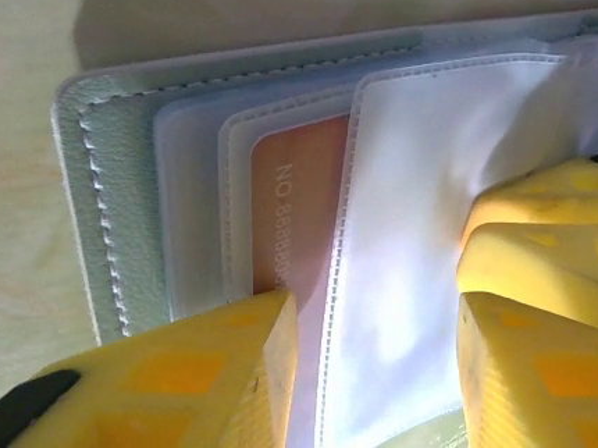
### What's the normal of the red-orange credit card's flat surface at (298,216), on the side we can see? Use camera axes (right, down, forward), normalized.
[0.47, 0.53, -0.70]

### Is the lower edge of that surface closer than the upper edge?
no

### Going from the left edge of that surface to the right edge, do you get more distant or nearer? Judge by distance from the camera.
more distant

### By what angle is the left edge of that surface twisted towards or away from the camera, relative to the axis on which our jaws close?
towards by 36 degrees

